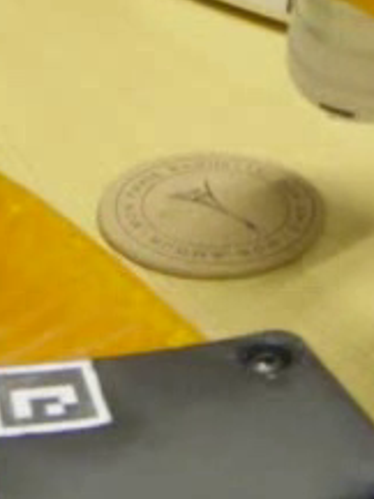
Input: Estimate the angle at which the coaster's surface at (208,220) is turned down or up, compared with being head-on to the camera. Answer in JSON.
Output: {"direction": "up", "degrees": 51}
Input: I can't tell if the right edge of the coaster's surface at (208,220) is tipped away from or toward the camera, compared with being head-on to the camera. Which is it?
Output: Away
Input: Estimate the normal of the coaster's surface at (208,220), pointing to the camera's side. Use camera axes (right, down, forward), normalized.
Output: x=0.09, y=-0.75, z=-0.66
